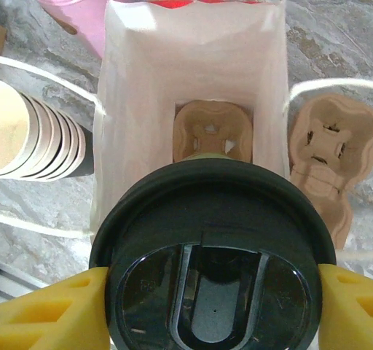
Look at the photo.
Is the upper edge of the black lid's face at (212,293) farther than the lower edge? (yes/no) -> no
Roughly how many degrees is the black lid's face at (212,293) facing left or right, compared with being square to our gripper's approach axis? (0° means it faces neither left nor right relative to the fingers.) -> 0 degrees
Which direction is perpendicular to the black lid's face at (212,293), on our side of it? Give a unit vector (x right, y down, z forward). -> (-0.07, 0.32, -0.94)
